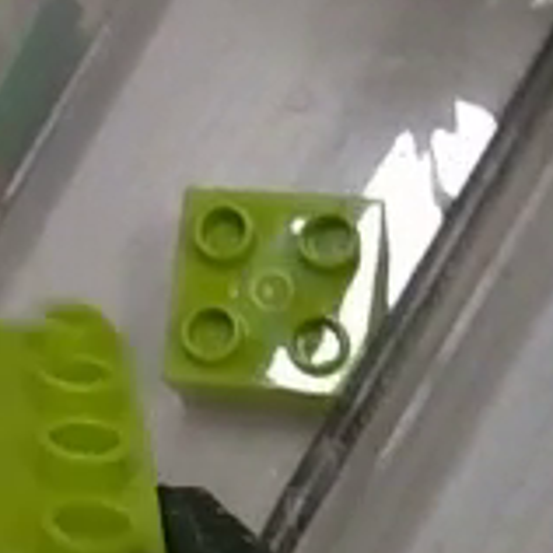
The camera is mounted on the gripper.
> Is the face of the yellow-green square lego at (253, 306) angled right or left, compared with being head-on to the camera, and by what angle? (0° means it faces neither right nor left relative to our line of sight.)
7 degrees left
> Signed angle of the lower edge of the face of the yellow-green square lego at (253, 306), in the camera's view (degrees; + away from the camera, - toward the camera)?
-12
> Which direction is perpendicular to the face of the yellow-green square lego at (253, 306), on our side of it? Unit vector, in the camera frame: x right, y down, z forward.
[-0.10, -0.23, -0.97]
